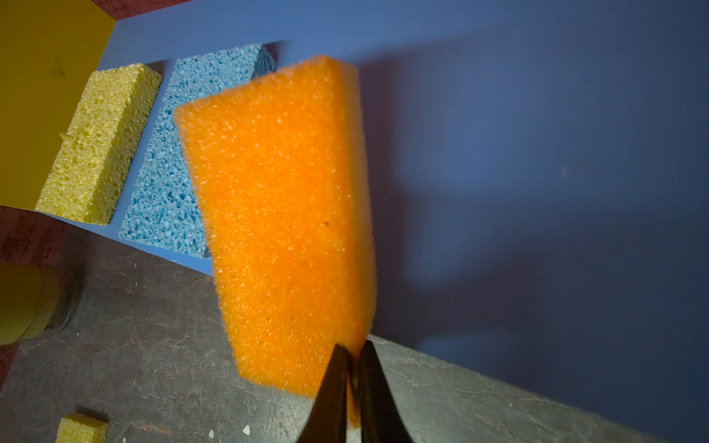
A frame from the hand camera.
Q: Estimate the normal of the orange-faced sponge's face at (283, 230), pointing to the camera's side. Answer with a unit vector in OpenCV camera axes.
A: [-0.35, 0.16, -0.92]
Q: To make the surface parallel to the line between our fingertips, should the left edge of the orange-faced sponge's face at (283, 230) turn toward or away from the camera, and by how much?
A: Turn it toward the camera by 22 degrees
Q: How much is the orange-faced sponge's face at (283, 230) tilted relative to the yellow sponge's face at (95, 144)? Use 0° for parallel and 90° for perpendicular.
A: 22 degrees
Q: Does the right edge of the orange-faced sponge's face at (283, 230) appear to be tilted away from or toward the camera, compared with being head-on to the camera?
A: Toward
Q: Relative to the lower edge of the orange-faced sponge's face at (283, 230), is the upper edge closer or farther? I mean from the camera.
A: Closer
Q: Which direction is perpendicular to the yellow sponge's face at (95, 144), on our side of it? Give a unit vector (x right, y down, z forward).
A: [-0.33, -0.22, -0.92]
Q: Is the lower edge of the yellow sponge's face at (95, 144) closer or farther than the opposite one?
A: Closer
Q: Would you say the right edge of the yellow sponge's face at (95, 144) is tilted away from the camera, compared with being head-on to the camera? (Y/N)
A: N
